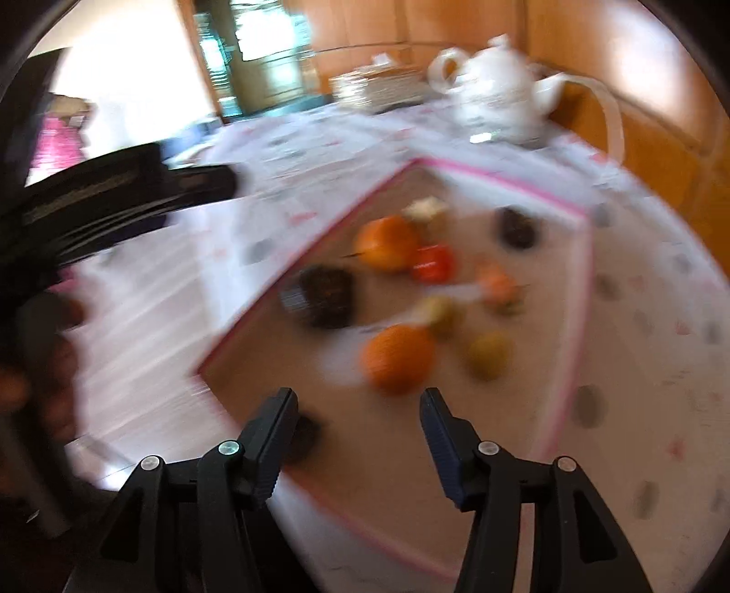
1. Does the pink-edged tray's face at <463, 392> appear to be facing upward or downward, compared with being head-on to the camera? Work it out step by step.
Normal (right, down, forward): [-0.11, -0.61, -0.79]
Result: upward
